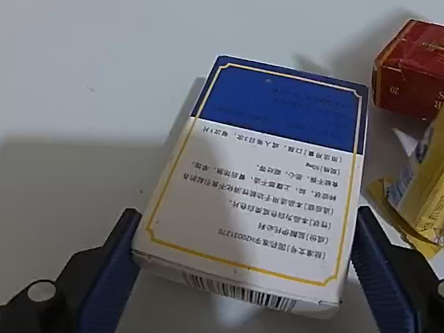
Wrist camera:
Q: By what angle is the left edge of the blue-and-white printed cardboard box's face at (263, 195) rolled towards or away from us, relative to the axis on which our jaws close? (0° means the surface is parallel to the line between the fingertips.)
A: Towards us by 1°.
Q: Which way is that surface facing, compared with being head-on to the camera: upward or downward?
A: Upward.
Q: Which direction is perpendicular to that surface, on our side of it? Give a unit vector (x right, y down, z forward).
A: x=-0.03, y=-0.51, z=-0.86
